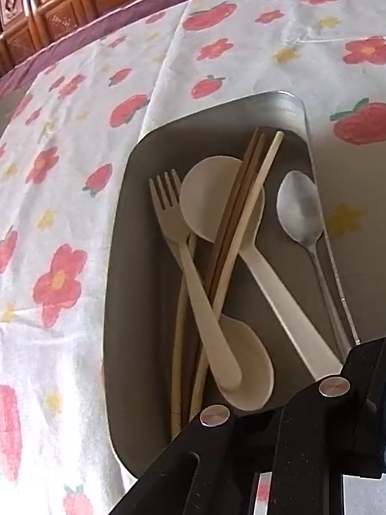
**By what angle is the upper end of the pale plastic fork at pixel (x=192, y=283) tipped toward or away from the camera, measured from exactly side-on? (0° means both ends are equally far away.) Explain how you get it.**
Ends: upper (x=161, y=174); lower (x=237, y=388)
Axis, lower to upper (right, down, forward): x=-0.25, y=-0.67, z=0.70
Result: Away from the camera by 45°.

